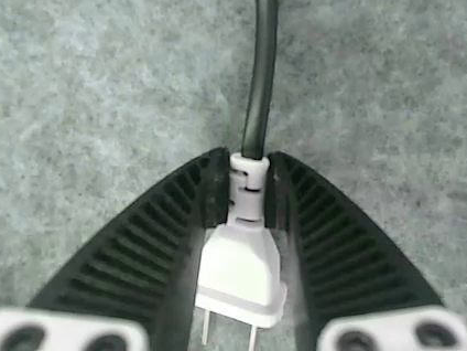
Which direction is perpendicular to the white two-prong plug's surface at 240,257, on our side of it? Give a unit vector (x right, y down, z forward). [-0.27, 0.35, -0.90]
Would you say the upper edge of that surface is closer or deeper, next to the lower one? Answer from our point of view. closer
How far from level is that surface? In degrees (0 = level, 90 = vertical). 9°
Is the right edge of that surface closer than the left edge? yes
